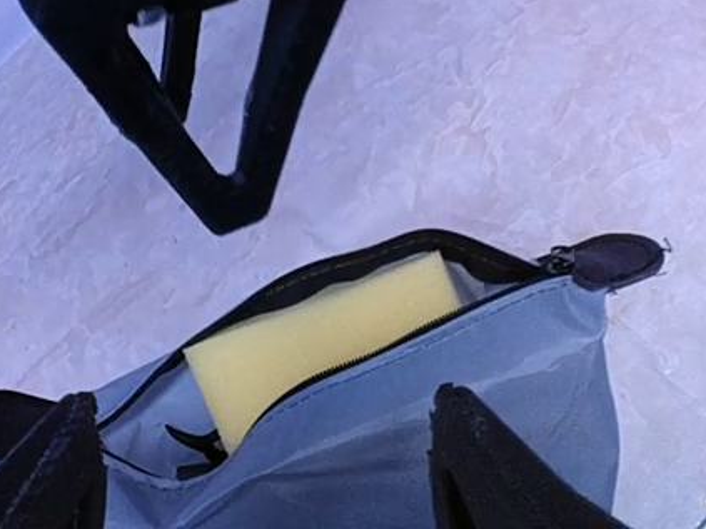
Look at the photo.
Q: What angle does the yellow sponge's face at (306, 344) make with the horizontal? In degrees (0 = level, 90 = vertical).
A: 28°.
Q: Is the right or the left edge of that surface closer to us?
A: The right edge.
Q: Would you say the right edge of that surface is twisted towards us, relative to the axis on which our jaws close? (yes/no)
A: Yes.
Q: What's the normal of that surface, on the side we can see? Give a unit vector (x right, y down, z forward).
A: (-0.14, 0.00, -0.99)
